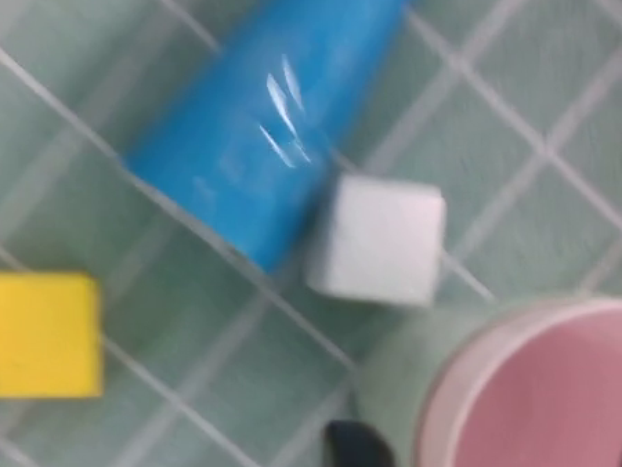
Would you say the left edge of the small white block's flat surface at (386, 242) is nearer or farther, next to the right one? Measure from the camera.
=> nearer
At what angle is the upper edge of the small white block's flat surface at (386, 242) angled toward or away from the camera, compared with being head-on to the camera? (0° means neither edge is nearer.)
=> 2 degrees away
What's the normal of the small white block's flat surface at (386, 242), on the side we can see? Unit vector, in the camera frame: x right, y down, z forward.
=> [0.17, -0.05, -0.98]
